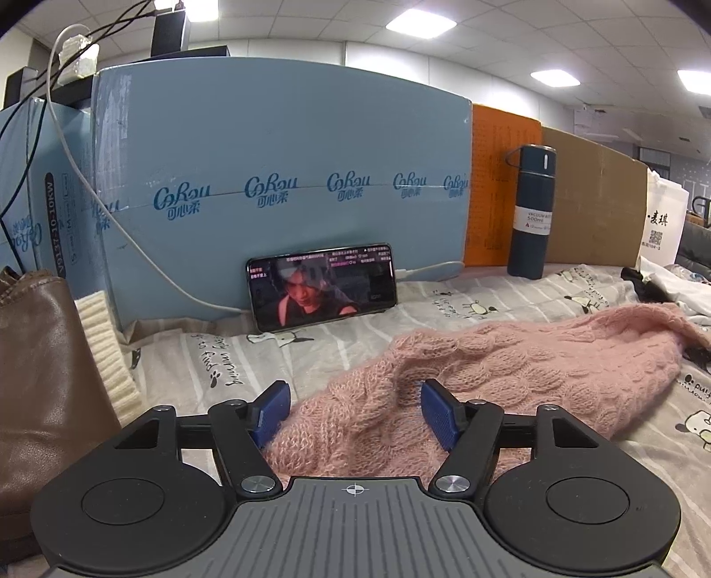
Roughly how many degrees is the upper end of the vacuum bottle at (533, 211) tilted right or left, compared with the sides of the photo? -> Right by 6°
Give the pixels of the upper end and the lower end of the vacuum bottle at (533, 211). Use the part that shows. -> (538, 145) and (524, 278)
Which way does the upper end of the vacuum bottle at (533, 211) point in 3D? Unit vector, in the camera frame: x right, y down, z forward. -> x=0.01, y=-0.94, z=-0.34
